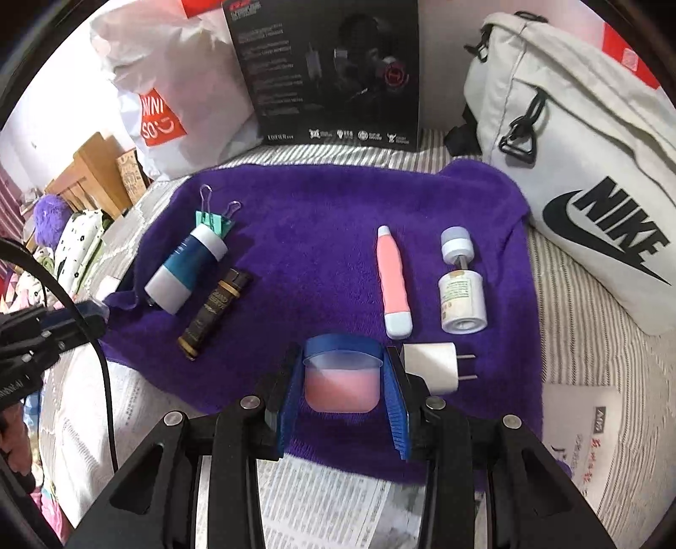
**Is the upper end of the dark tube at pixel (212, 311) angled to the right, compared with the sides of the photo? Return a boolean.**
True

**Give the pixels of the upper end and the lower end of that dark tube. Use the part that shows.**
(244, 269) and (182, 353)

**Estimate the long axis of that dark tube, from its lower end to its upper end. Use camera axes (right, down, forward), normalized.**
(0.52, -0.75, 0.41)

